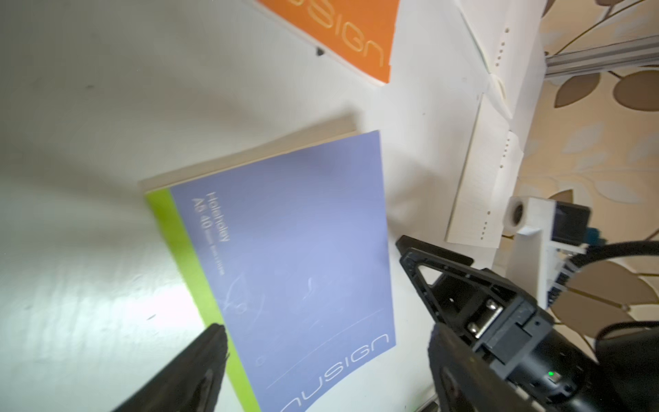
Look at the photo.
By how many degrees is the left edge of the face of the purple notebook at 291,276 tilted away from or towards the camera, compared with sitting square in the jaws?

towards the camera by 39°

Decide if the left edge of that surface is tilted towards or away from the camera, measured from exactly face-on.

towards the camera

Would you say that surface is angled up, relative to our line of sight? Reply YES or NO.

NO

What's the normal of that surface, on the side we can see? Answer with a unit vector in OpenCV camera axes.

x=0.63, y=0.20, z=-0.75

